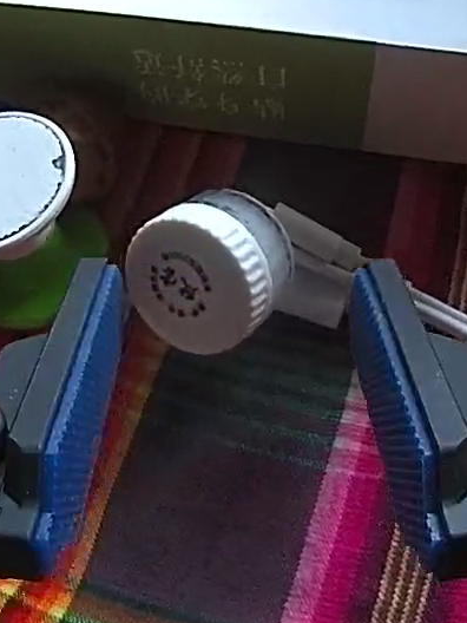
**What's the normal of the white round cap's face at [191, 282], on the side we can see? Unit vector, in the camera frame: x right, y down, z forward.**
[-0.46, 0.40, -0.79]

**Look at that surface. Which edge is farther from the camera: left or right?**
left

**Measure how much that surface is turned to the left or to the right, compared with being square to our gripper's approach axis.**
28 deg left

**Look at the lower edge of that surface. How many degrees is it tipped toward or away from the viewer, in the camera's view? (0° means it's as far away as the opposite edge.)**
25 deg away

